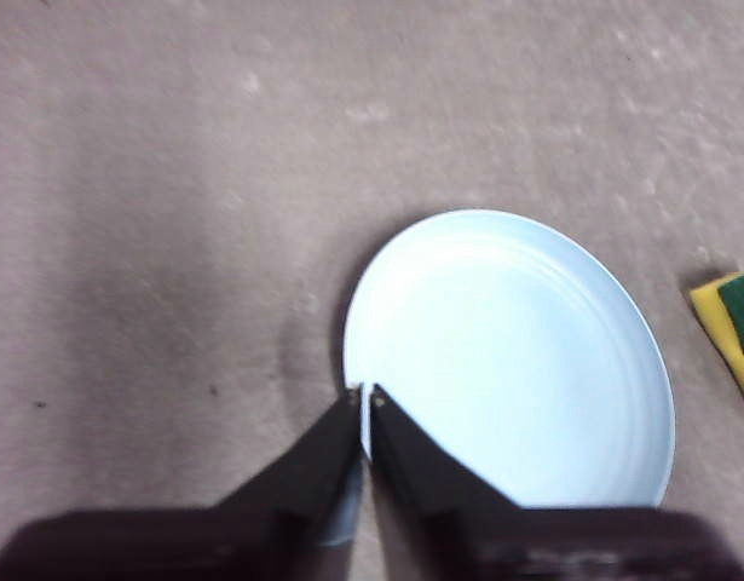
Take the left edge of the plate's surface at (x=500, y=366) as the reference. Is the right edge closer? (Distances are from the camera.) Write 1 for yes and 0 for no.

0

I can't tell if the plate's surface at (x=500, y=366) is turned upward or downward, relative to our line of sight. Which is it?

up

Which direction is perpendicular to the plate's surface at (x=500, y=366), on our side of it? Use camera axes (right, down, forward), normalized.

(0.30, -0.37, -0.88)

